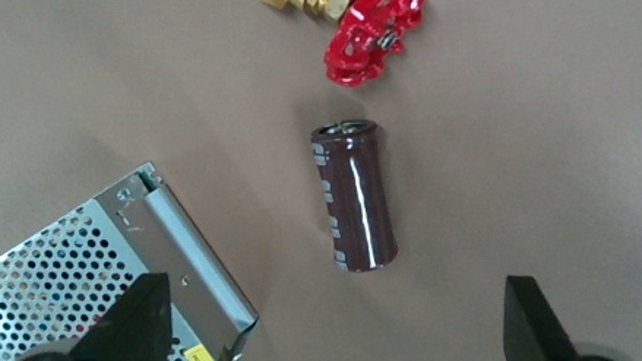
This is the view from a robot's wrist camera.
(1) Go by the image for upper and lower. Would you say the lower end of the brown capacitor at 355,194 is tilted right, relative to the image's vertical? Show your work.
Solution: Ends: lower 370,270; upper 341,121
Result: Yep
